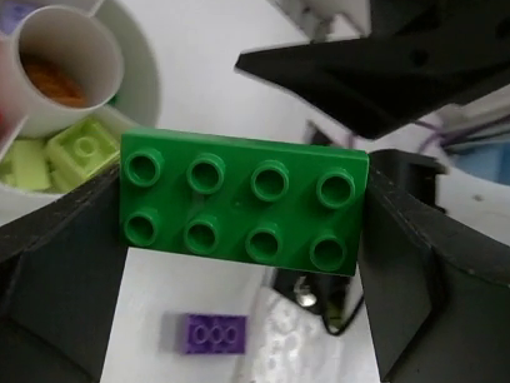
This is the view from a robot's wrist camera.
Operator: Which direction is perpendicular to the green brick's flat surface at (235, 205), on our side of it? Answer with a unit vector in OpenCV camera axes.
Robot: (-0.11, 0.27, -0.96)
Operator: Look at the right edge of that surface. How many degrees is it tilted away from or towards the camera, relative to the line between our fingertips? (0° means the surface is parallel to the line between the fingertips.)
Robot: Towards the camera by 6 deg
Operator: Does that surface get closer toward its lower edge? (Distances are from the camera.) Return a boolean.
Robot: False
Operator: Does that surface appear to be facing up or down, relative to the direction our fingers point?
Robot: Up
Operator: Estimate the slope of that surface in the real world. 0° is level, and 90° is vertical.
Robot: 55 deg
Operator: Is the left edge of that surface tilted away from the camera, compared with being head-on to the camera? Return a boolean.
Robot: True
